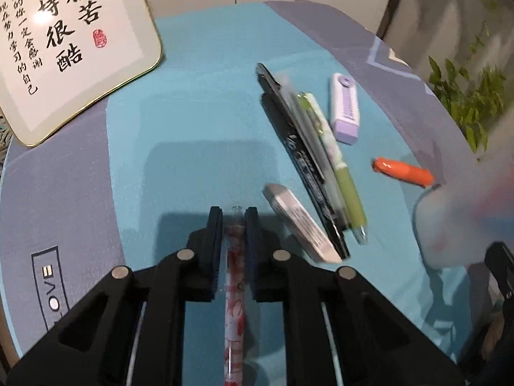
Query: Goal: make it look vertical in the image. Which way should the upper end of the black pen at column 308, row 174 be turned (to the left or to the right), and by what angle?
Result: Turn it to the right by 26 deg
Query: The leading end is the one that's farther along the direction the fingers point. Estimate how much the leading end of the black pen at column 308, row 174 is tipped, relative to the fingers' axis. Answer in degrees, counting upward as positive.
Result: 48
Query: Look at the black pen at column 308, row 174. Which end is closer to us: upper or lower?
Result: The lower end
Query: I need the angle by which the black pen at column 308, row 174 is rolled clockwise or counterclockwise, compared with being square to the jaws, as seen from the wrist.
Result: Counterclockwise by 25 deg
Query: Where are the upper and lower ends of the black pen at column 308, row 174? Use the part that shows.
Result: column 264, row 92 and column 345, row 259
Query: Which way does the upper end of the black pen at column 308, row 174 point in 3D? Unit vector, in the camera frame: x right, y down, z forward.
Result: x=-0.36, y=-0.90, z=0.25
